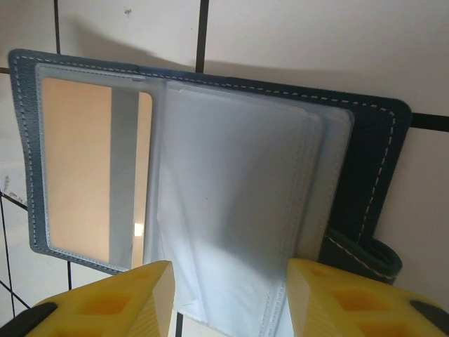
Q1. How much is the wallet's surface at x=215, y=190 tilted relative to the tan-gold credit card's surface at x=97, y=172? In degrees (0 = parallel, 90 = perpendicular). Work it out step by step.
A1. Normal (right, down, forward): x=-0.43, y=0.20, z=-0.88
Other normal: x=-0.32, y=0.23, z=-0.92
Result: 7 deg.

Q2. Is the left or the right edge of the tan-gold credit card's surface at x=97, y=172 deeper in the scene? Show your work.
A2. Normal (right, down, forward): x=-0.32, y=0.23, z=-0.92
Result: Left.

